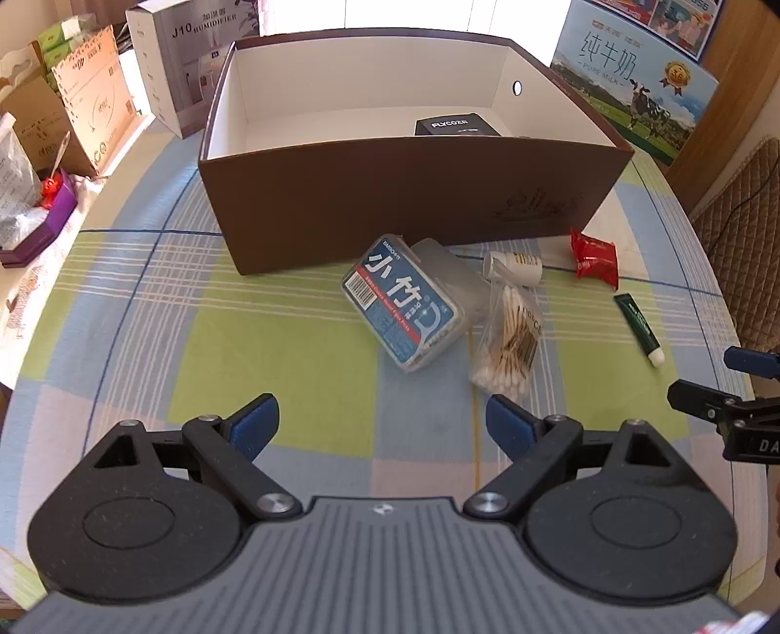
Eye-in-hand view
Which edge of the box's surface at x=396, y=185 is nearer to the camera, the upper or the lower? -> Upper
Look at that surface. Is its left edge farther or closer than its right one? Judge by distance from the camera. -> Closer
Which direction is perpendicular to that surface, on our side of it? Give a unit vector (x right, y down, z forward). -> [0.23, 0.87, -0.43]
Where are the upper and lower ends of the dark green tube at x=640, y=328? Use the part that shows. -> x=619, y=292 and x=660, y=365
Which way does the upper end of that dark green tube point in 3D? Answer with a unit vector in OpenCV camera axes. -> [-0.25, -0.81, 0.54]
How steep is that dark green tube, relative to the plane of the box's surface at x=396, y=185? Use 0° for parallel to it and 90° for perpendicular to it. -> 82 degrees
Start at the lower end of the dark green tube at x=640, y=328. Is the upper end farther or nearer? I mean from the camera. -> Farther
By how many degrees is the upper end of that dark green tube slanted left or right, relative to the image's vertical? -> Left by 30 degrees
